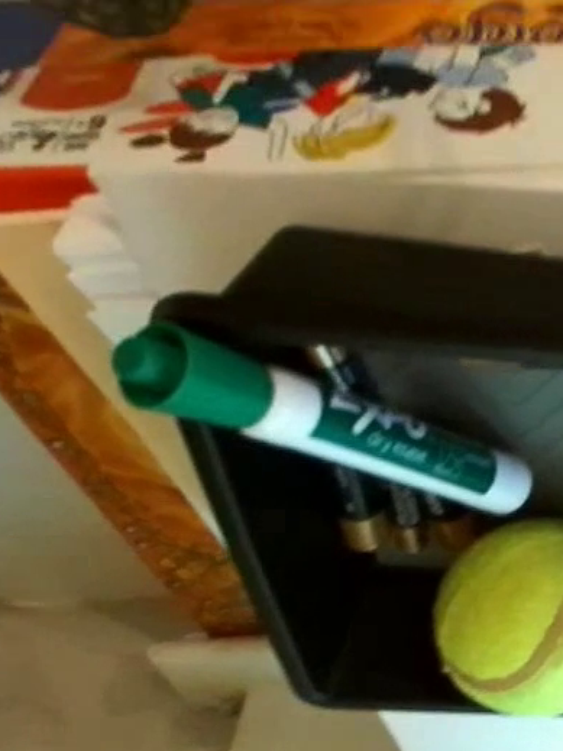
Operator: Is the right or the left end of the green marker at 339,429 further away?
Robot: Right
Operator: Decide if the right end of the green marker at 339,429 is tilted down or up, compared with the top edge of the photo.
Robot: Down
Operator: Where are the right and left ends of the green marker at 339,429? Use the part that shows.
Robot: 529,492 and 113,353
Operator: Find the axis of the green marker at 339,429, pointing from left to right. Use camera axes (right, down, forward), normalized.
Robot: (0.70, 0.28, 0.65)
